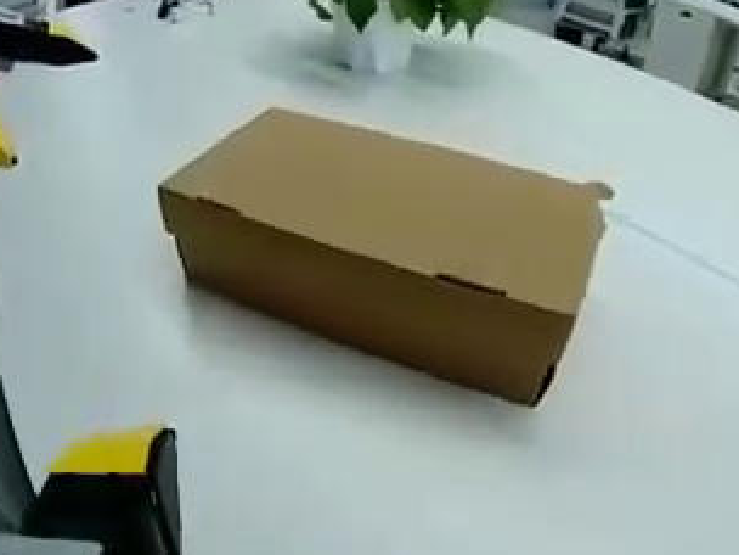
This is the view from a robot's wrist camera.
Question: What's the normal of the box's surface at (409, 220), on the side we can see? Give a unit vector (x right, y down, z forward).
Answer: [0.01, -0.75, -0.67]

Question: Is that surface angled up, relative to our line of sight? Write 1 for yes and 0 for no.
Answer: 1

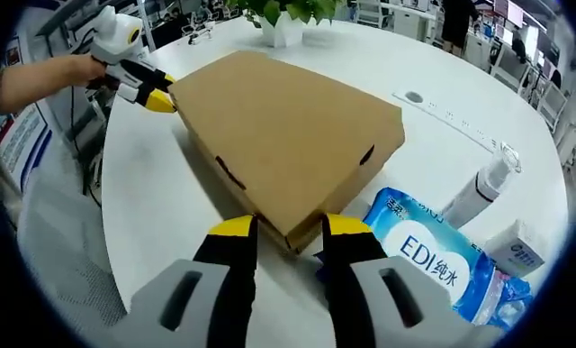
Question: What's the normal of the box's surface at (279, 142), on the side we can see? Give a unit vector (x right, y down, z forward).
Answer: [-0.12, -0.56, -0.82]

